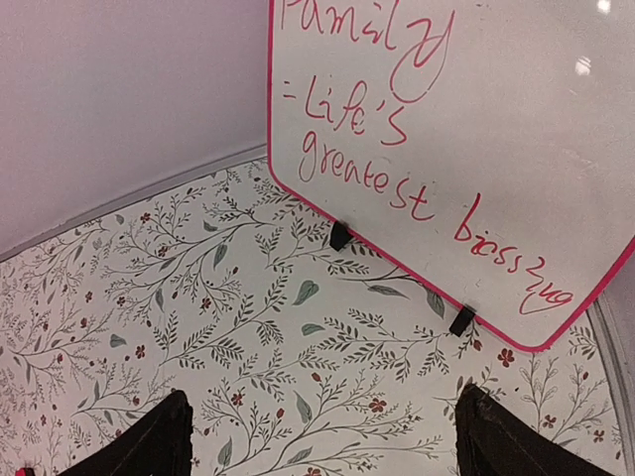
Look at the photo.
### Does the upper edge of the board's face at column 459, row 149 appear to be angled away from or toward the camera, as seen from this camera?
toward

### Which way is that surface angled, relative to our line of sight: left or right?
left

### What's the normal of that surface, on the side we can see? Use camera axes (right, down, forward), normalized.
(-0.70, 0.46, -0.55)

